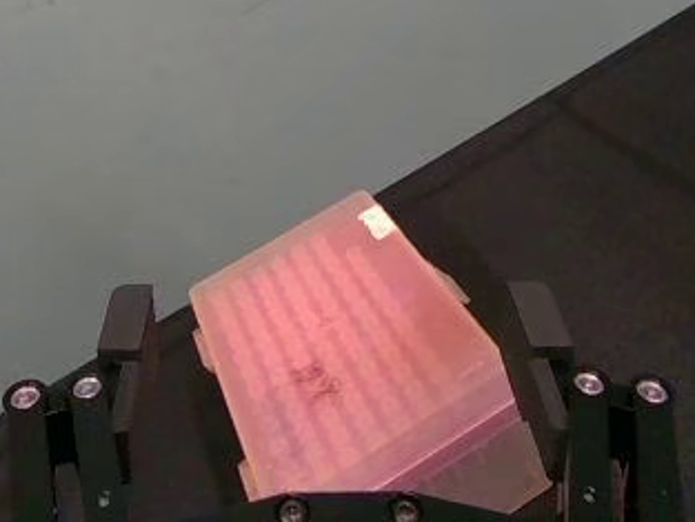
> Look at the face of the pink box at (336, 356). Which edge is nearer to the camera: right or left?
right
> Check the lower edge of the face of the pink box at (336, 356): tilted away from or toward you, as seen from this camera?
toward
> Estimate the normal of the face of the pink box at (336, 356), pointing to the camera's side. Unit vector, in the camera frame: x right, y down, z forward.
x=-0.33, y=-0.71, z=-0.62
